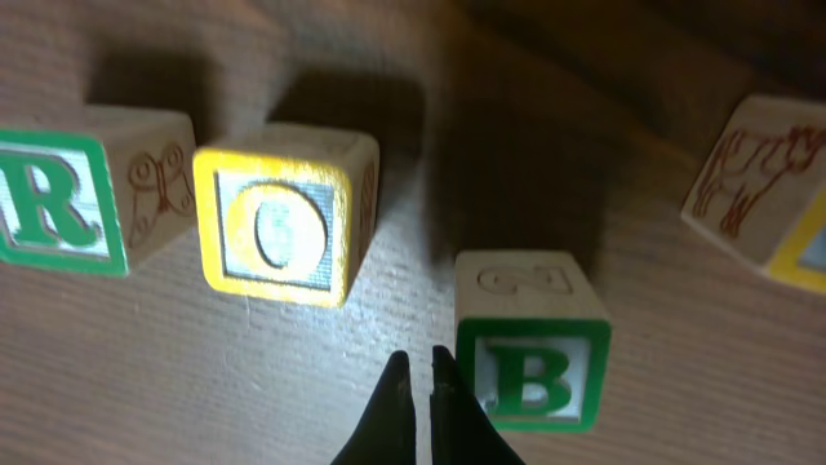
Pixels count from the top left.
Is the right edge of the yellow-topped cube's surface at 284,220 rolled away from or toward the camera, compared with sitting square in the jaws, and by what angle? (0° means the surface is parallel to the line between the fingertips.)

5° toward the camera

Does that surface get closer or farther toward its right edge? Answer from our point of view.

closer

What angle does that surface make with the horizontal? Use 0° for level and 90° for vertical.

2°

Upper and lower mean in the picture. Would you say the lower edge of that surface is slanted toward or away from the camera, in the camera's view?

away from the camera

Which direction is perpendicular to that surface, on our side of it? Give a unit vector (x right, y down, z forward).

[-0.08, 0.35, -0.93]

